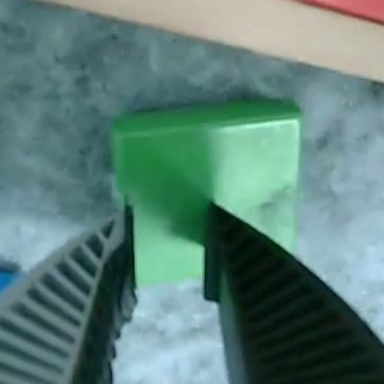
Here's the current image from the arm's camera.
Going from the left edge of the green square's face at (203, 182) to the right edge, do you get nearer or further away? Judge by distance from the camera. further away
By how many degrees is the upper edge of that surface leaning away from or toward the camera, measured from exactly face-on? 33 degrees toward the camera
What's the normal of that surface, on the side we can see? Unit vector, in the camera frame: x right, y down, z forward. [0.21, 0.54, -0.82]
